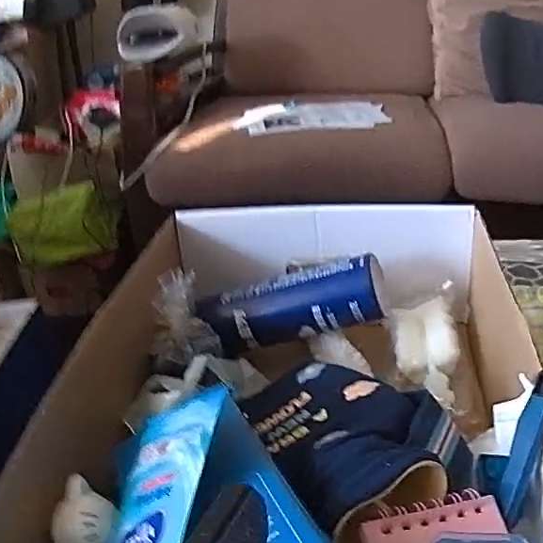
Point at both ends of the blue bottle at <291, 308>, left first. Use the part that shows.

<200, 334> and <383, 282>

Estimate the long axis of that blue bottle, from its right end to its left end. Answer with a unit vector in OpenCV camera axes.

[-0.90, 0.27, 0.34]

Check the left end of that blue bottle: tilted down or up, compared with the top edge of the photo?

down

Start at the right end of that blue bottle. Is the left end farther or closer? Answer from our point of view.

farther

